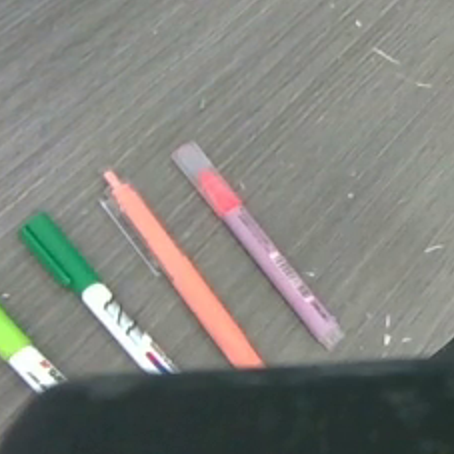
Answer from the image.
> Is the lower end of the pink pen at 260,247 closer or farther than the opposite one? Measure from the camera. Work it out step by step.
Ends: lower 336,344; upper 181,146
Axis, upper to lower (right, down, forward): [0.56, 0.78, -0.29]
Result: Closer
